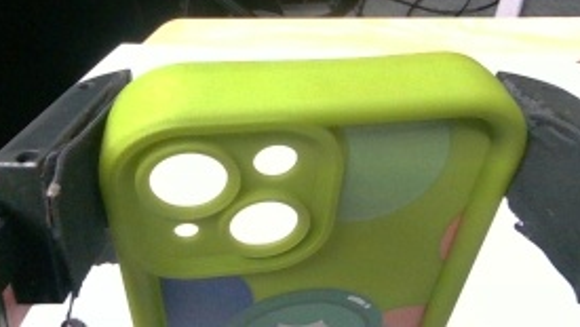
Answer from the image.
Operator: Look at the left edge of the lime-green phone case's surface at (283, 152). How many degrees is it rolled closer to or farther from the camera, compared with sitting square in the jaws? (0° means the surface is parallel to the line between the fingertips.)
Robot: closer to the camera by 6°
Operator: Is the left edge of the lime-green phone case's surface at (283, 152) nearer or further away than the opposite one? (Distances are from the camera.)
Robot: nearer
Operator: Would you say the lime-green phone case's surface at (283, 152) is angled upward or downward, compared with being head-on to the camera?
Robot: downward
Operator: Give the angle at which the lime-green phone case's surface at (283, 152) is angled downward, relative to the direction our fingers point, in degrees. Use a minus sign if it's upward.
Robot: 11
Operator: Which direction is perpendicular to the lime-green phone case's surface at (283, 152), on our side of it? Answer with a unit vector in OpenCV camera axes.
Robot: x=0.16, y=0.64, z=-0.75
